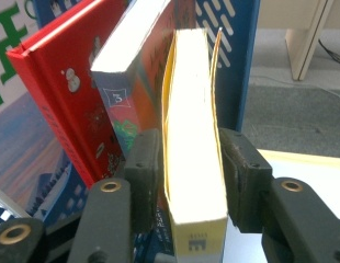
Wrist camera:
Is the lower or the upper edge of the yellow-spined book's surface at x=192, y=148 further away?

Upper

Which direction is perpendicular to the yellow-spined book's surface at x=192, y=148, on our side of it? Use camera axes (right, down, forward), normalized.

[-0.07, -0.63, -0.77]

